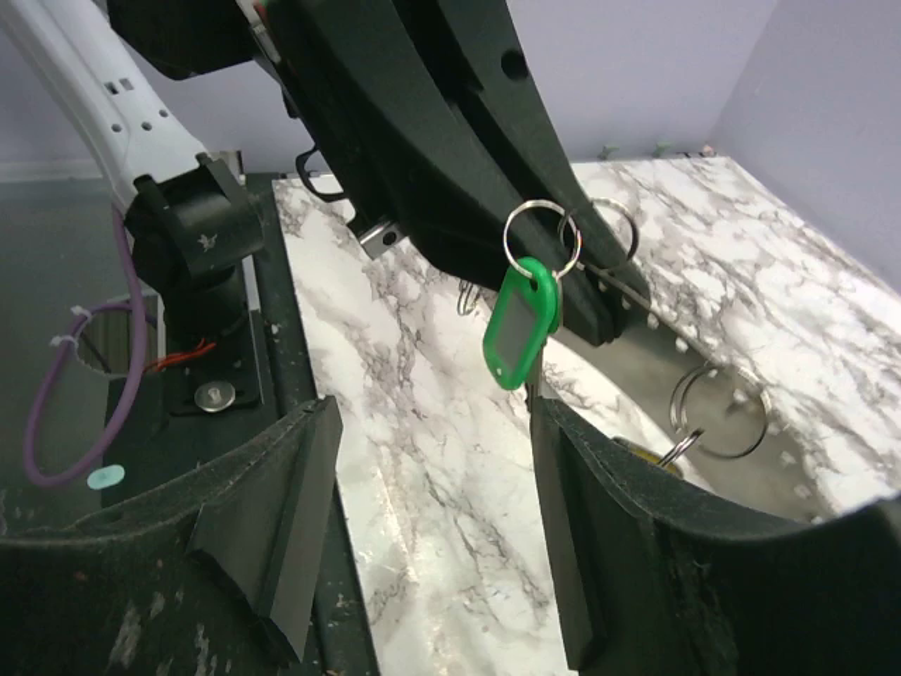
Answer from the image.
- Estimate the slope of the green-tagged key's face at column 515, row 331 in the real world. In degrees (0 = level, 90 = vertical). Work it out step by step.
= Normal (right, down, forward): (-0.86, 0.22, -0.46)
Up: (0.13, -0.68, -0.72)
Result: 86 degrees.
